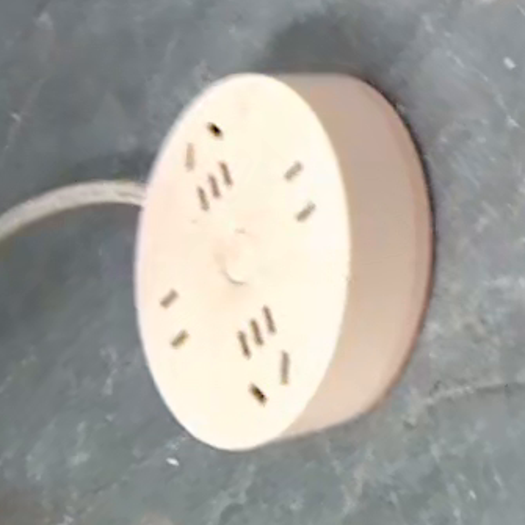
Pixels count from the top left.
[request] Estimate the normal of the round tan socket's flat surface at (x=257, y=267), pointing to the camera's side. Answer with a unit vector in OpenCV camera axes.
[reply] (-0.84, 0.06, -0.55)
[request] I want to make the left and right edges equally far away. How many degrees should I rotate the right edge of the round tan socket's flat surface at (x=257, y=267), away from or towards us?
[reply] turn it away from us by 57°
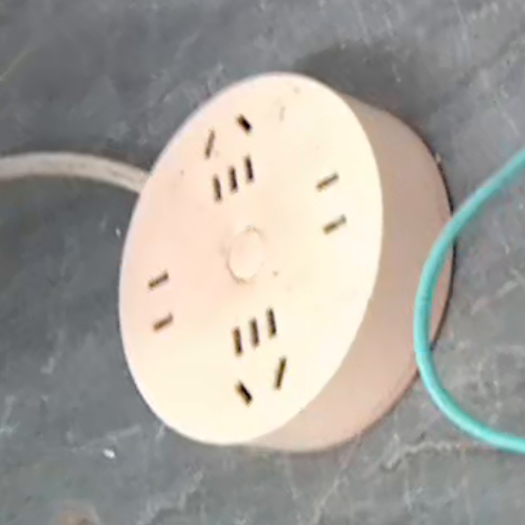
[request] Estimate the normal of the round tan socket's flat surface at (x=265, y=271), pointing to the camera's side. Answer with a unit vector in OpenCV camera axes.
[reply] (-0.75, -0.20, -0.63)
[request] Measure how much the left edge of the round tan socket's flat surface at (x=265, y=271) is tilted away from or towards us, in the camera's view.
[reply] away by 50°
